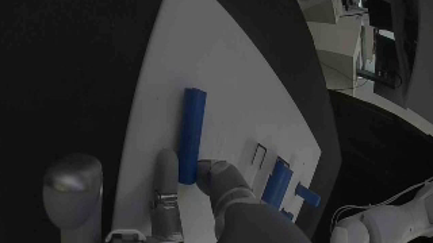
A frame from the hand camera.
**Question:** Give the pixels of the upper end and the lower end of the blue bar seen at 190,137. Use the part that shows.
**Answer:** 195,89 and 186,184

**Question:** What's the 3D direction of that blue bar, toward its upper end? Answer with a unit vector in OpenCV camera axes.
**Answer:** [0.17, -0.98, -0.13]

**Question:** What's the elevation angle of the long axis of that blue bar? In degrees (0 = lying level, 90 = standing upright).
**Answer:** 1 deg

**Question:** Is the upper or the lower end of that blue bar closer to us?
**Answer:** The upper end

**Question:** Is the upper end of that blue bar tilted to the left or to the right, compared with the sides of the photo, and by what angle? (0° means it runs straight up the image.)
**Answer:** 6 deg to the right

